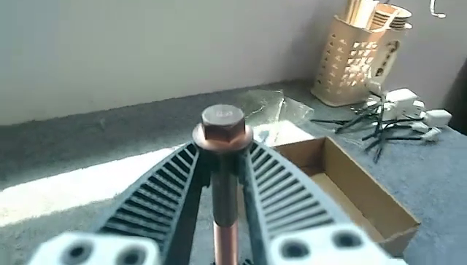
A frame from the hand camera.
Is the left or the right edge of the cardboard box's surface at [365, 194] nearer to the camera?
the right edge
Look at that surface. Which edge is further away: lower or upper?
the lower edge
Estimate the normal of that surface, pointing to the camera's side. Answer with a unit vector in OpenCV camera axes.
(-0.90, 0.12, -0.43)
